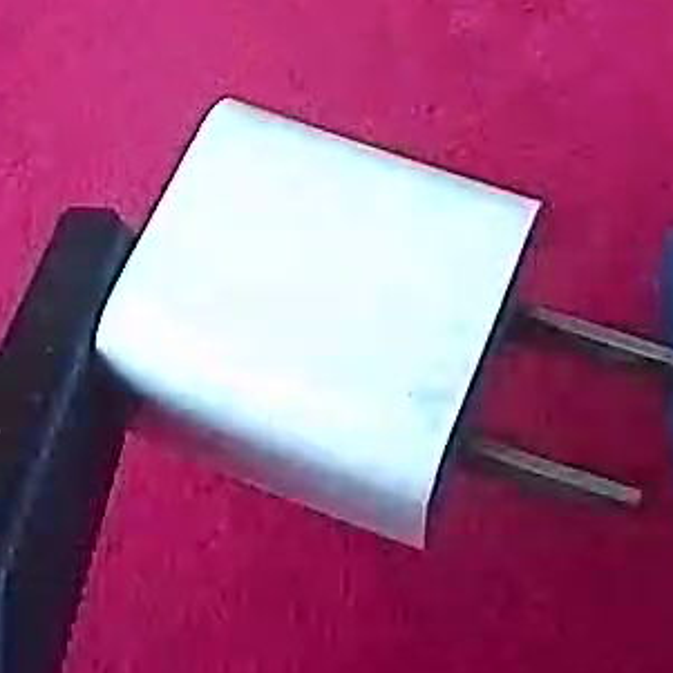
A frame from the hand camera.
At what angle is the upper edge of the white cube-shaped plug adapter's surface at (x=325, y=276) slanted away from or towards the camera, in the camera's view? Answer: Away from the camera by 23 degrees.
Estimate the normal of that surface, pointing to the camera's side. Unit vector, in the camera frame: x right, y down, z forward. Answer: (0.01, -0.35, -0.94)
